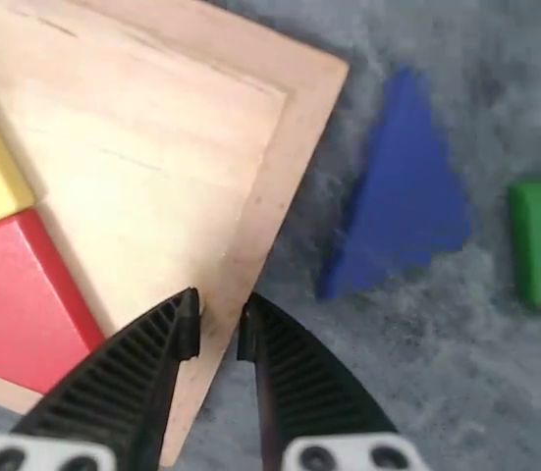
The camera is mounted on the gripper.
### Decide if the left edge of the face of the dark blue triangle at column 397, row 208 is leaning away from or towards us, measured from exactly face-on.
towards

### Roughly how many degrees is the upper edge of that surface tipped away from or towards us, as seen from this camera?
15 deg towards

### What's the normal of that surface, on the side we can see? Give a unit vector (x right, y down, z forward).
(0.09, 0.30, -0.95)

